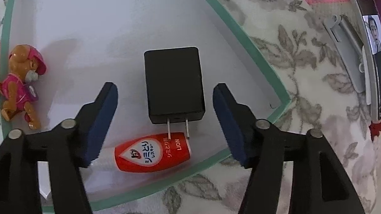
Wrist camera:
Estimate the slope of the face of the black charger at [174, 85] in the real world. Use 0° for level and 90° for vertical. 1°
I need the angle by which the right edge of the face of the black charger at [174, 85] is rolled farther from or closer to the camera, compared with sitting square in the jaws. 3° closer
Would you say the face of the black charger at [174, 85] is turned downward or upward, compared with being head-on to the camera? Up
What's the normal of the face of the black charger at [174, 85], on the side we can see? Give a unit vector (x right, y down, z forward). (0.07, -0.23, -0.97)
